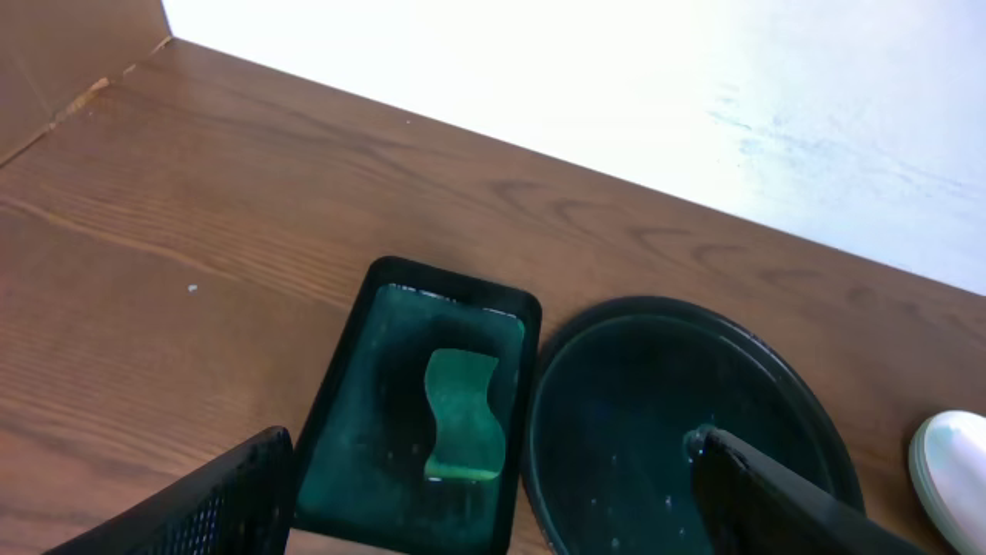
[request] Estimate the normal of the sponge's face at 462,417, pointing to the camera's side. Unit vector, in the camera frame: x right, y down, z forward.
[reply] (0.13, -0.56, -0.82)
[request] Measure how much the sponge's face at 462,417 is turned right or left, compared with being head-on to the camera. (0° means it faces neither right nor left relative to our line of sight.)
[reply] 5 degrees right
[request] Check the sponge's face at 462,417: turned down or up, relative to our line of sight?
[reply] up
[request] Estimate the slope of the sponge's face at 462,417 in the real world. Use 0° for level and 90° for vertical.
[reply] 4 degrees
